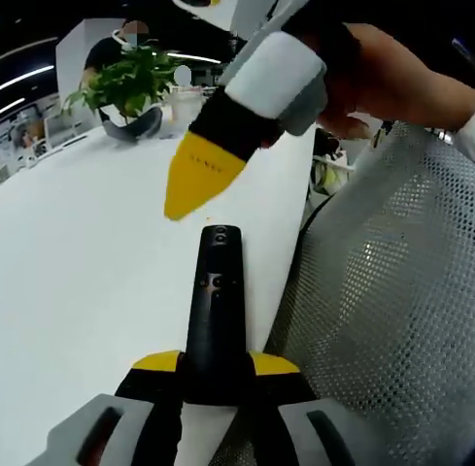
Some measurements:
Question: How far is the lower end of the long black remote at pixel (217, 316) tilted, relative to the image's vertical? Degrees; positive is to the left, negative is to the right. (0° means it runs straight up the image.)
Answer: 2

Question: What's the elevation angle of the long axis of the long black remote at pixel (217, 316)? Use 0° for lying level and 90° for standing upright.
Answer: 3°

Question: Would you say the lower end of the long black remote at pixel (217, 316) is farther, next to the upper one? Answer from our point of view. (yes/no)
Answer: no

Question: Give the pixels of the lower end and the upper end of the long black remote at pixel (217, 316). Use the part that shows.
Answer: (214, 405) and (220, 225)

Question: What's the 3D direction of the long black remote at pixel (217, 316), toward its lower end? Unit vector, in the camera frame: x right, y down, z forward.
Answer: x=0.04, y=0.70, z=-0.71

